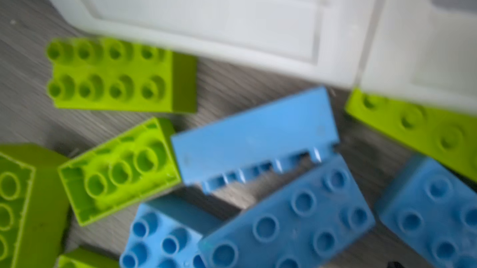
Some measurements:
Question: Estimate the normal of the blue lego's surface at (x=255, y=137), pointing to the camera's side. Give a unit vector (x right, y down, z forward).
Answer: x=-0.40, y=0.02, z=-0.91

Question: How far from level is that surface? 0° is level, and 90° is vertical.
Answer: 1 degree

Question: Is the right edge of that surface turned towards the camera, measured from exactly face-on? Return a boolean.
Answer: true

